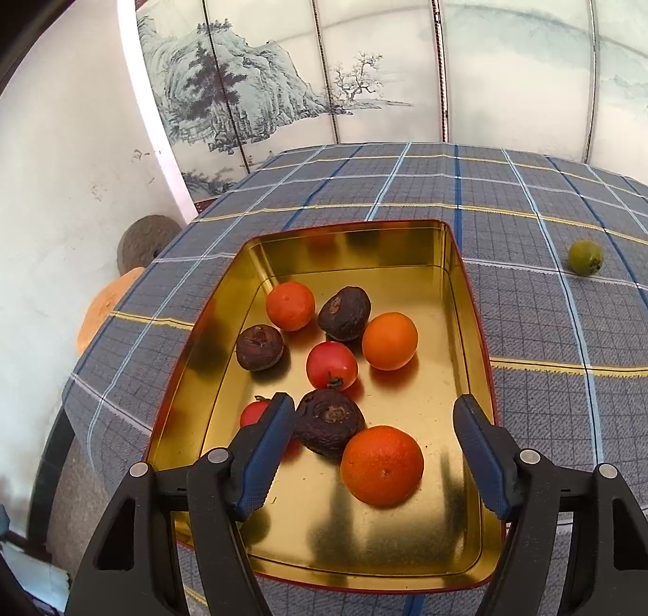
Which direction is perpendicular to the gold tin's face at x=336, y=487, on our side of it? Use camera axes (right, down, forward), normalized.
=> [-0.23, -0.68, -0.70]
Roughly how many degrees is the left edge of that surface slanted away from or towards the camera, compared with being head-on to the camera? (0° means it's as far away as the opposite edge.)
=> away by 13°
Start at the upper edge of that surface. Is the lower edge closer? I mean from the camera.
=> yes
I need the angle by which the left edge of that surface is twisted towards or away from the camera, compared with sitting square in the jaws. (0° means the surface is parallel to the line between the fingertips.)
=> away by 7°
